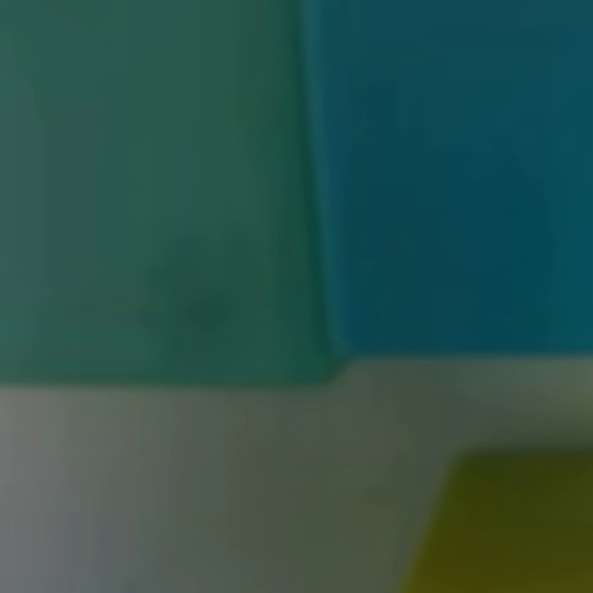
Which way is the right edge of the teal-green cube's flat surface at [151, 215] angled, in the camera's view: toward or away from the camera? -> toward the camera
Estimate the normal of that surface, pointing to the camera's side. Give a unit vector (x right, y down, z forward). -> x=-0.28, y=0.12, z=-0.95
